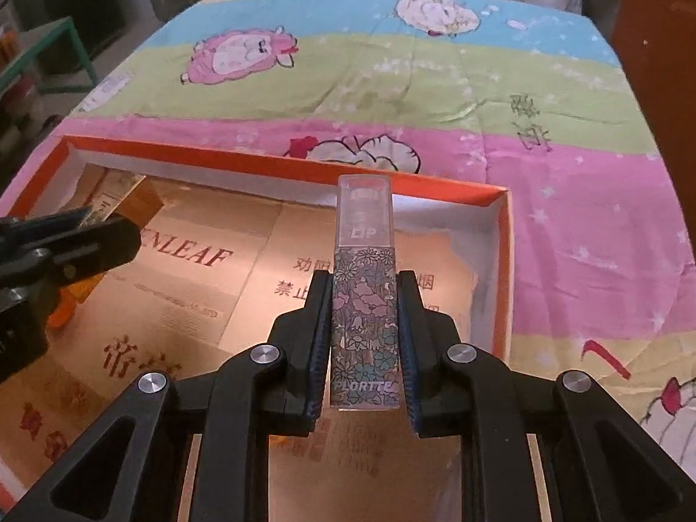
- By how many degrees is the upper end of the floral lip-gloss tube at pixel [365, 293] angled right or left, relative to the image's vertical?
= Left by 1 deg
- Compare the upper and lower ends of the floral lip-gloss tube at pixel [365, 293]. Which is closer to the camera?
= The lower end
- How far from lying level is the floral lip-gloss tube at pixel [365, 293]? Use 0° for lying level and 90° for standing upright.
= 6 deg
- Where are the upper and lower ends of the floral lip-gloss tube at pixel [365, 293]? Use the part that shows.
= [363, 175] and [367, 411]
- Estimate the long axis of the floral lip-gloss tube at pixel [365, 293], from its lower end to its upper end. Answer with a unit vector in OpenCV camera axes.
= (0.01, -0.92, 0.40)
